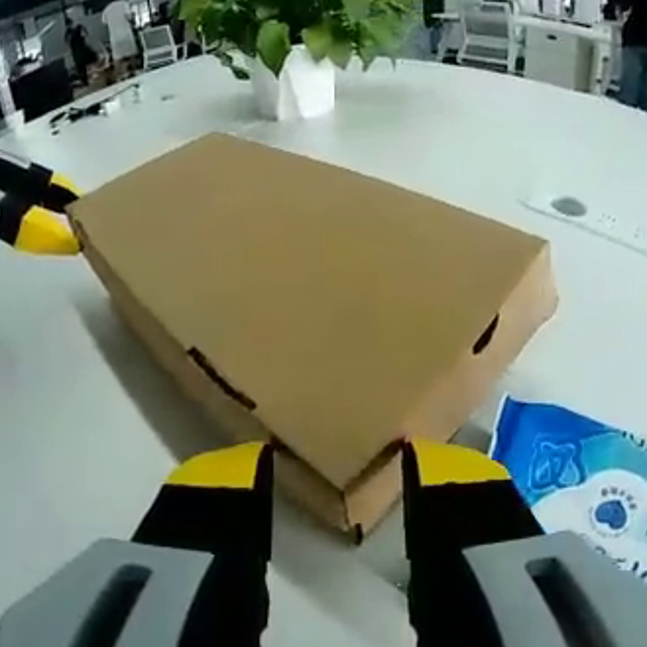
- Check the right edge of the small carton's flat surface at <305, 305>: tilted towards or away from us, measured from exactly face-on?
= towards us
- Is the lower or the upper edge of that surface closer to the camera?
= the lower edge
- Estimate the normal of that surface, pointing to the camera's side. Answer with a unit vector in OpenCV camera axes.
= (-0.12, -0.69, -0.72)
